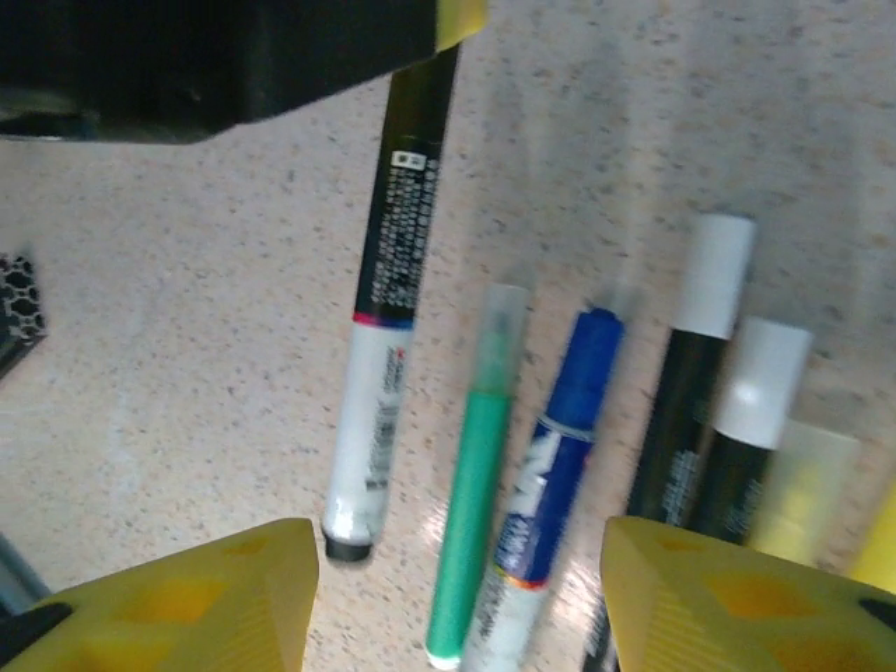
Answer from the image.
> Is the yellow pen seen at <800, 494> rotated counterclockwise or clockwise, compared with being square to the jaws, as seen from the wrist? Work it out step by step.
Ends: upper <824, 429>; lower <776, 559>
Axis, lower to upper (right, down, forward): [0.23, -0.96, -0.17]
Fingers: [0.01, -0.43, 0.90]
Result: clockwise
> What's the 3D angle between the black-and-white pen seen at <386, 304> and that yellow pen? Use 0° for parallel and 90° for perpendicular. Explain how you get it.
Ends: lower <346, 561>; upper <428, 35>
Axis, upper to lower (right, down, forward): [-0.17, 0.98, 0.13]
Other ends: upper <824, 429>; lower <776, 559>
Other axis, lower to upper: [0.23, -0.96, -0.17]
Result: 4 deg
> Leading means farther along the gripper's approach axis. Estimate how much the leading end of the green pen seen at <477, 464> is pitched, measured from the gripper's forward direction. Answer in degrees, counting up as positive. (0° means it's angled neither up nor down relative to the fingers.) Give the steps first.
Ends: upper <509, 284>; lower <440, 669>
Axis, lower to upper (right, down, forward): [0.17, -0.98, -0.08]
Fingers: [0.01, -0.43, 0.90]
Result: 69
